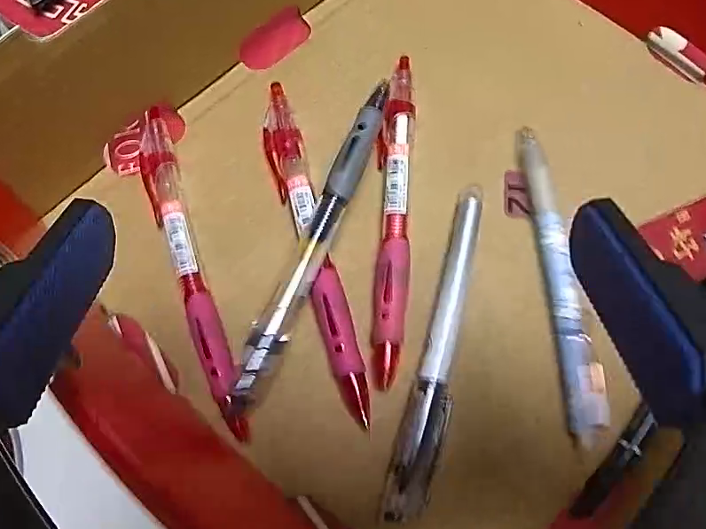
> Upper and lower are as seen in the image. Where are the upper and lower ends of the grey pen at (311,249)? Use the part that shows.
(385,82) and (234,412)
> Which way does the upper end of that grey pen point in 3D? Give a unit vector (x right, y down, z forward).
x=0.37, y=-0.90, z=0.22
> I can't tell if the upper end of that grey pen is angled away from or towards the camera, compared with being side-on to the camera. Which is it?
away
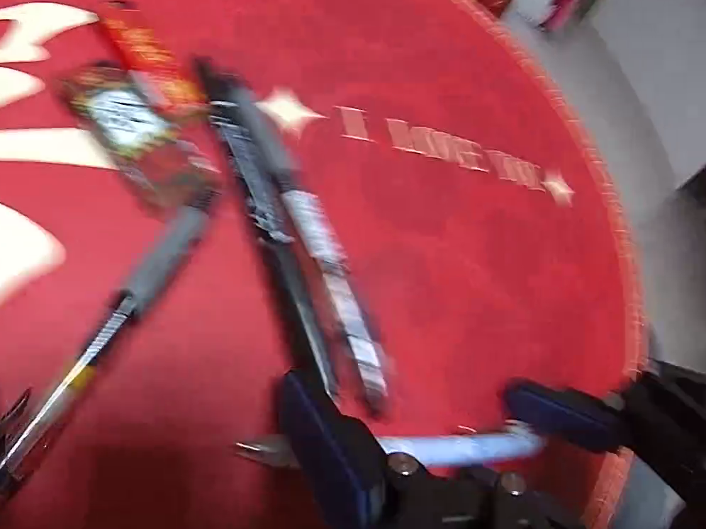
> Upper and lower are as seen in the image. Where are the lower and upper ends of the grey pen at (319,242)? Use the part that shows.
(385,410) and (233,81)
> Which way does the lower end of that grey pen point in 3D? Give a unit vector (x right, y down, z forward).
x=0.42, y=0.90, z=-0.12
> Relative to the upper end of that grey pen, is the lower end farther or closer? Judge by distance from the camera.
closer
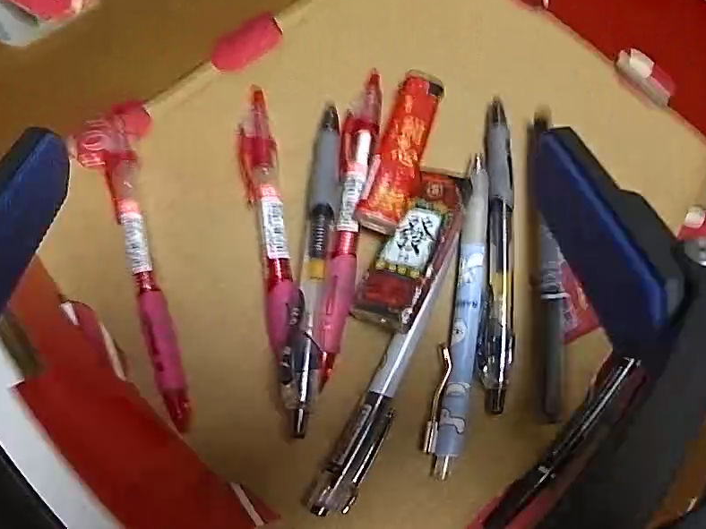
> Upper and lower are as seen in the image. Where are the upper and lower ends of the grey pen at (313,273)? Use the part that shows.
(332,105) and (291,437)
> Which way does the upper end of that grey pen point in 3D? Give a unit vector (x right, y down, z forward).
x=0.07, y=-0.94, z=0.33
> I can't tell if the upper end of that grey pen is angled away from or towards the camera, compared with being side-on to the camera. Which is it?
away
